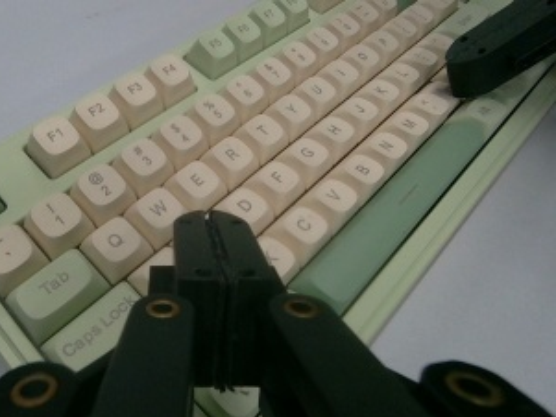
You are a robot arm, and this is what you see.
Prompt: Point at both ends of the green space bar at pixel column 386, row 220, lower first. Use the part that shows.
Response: column 311, row 306 and column 475, row 120

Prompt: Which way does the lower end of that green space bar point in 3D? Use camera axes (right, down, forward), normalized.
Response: [-0.59, 0.55, -0.59]

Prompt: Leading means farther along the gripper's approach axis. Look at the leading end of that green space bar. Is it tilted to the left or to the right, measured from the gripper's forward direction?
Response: Right.

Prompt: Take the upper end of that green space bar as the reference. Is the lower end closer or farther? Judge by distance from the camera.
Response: Closer.

